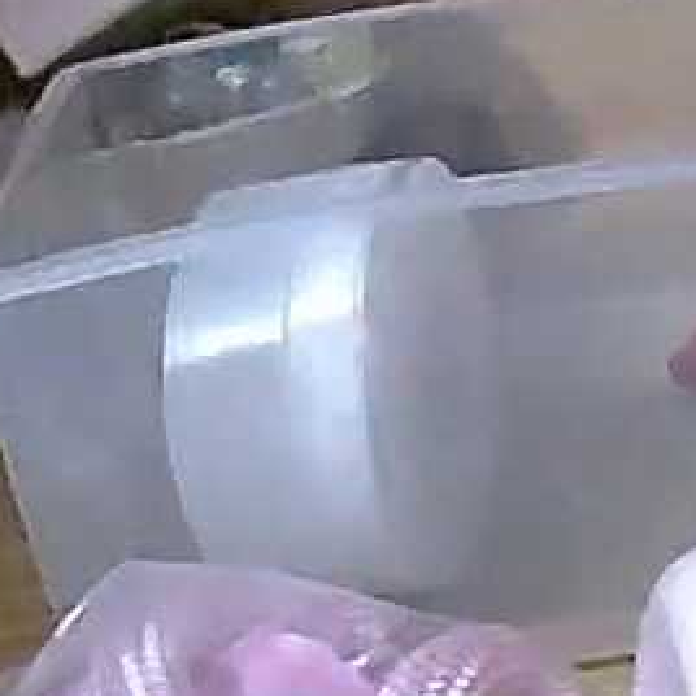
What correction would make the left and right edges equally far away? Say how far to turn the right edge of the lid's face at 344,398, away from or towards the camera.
Turn it 5° towards the camera
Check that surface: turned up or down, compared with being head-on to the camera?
Down
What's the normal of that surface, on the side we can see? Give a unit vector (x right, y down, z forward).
(0.07, 0.41, -0.91)
